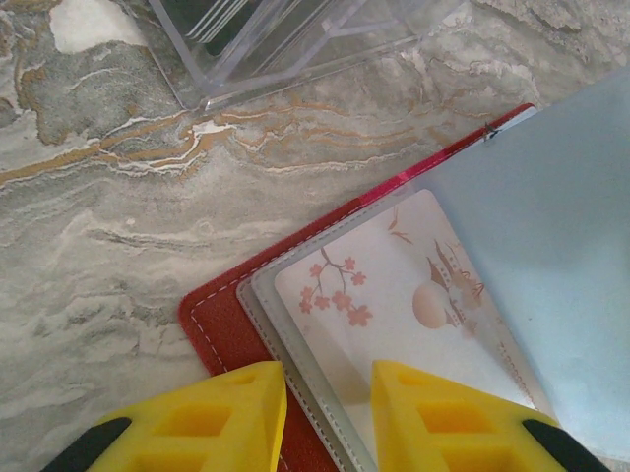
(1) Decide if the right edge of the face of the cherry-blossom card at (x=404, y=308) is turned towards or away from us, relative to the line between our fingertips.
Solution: Away
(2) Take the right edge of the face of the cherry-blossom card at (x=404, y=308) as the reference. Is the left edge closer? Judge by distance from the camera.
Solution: Yes
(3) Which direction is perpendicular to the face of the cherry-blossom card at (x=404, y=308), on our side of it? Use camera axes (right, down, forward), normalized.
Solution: x=0.27, y=-0.19, z=-0.94
